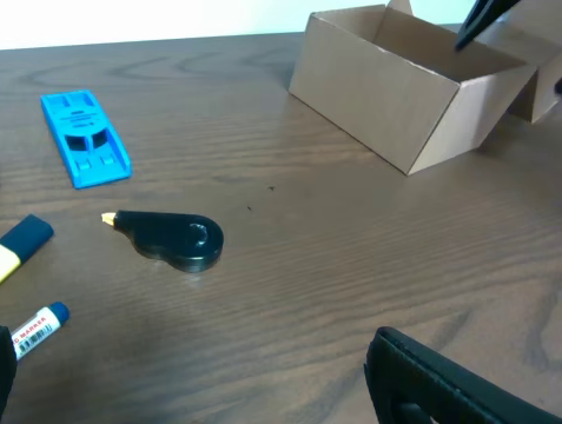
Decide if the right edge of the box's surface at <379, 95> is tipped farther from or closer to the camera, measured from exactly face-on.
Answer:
closer
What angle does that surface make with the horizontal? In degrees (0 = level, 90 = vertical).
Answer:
84 degrees
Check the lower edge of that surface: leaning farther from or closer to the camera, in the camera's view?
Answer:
farther
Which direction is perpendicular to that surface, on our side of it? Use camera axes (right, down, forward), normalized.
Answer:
[-0.78, 0.36, -0.52]
